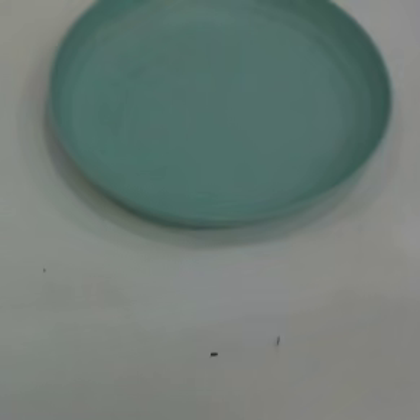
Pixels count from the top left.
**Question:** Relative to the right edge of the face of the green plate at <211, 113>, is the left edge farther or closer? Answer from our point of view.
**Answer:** closer

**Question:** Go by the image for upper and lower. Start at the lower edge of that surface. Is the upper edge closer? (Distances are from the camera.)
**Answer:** no

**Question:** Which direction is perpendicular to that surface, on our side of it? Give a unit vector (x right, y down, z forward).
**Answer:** x=0.14, y=-0.58, z=-0.80

